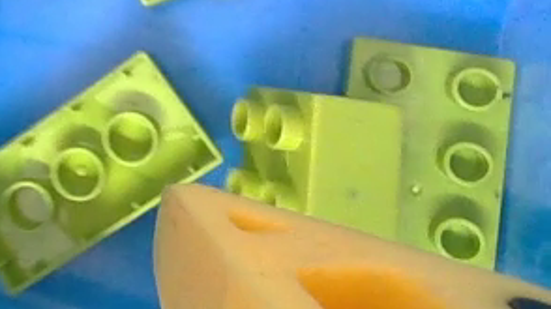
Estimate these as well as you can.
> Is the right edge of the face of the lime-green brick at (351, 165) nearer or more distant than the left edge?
more distant
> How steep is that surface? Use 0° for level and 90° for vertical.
22 degrees
